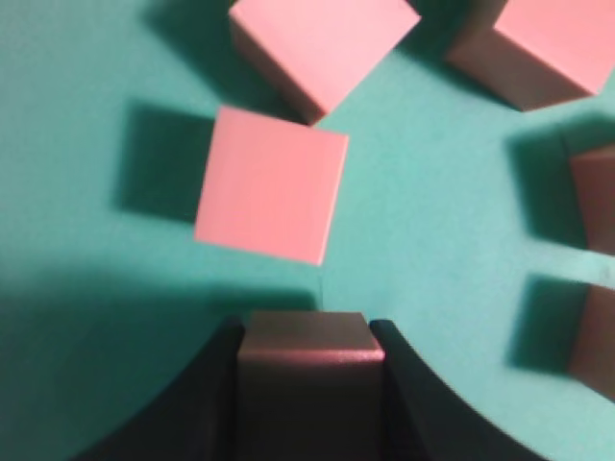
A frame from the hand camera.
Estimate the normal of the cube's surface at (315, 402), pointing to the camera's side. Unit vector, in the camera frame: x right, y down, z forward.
(0.08, 0.16, -0.98)
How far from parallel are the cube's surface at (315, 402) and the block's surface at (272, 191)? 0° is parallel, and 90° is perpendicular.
5°.
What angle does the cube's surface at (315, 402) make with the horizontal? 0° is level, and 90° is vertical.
4°.
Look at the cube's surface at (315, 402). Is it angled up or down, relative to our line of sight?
Down.
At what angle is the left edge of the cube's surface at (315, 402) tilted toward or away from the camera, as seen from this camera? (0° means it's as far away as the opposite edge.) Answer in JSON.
{"direction": "toward", "degrees": 6}
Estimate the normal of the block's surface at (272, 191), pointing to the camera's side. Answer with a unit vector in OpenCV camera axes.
(0.11, 0.08, -0.99)
